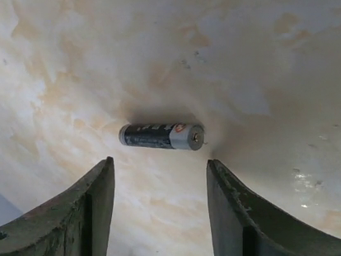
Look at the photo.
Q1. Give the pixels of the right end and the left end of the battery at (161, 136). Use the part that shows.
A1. (203, 138) and (119, 134)

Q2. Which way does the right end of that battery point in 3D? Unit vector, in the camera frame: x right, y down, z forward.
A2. (0.68, 0.02, -0.73)

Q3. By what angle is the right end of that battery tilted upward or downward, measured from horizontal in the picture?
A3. 3 degrees downward.

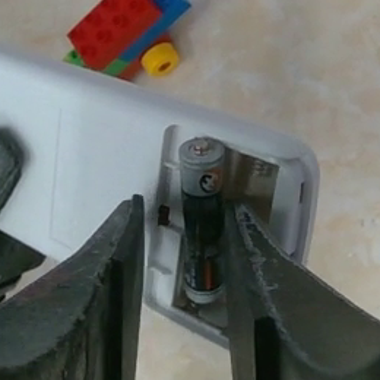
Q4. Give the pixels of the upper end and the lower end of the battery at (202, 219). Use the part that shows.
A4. (205, 138) and (200, 303)

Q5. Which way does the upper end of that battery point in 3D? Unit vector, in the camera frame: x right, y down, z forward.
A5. (0.02, -0.89, -0.46)

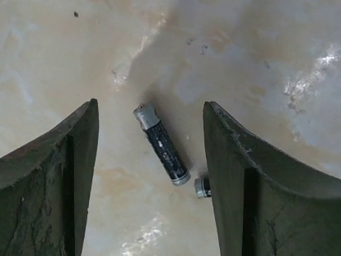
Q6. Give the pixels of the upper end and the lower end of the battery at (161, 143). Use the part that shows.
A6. (140, 104) and (184, 183)

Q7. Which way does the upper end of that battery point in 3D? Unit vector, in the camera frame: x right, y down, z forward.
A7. (-0.47, -0.85, -0.23)

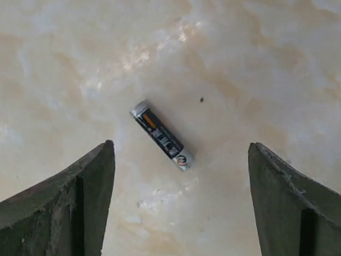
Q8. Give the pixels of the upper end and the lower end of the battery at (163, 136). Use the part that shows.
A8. (135, 106) and (190, 166)

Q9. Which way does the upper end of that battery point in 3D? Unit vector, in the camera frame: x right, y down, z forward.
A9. (-0.67, -0.74, -0.12)

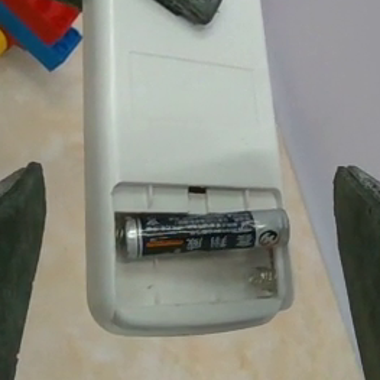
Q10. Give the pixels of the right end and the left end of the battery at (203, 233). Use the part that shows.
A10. (289, 229) and (117, 237)

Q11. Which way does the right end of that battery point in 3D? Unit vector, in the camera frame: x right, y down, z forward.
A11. (0.94, -0.01, 0.35)

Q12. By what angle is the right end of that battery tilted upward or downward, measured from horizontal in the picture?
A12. 3 degrees upward.

